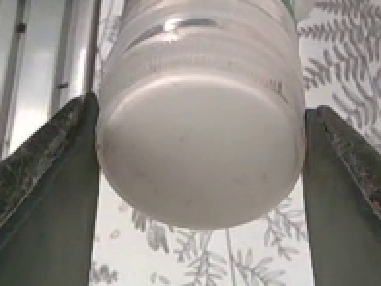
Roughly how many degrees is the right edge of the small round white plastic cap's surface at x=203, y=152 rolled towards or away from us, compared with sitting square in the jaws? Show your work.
Normal (right, down, forward): x=-0.03, y=0.64, z=-0.77
Line between the fingertips: x=1.00, y=0.01, z=-0.03
Result: 0°
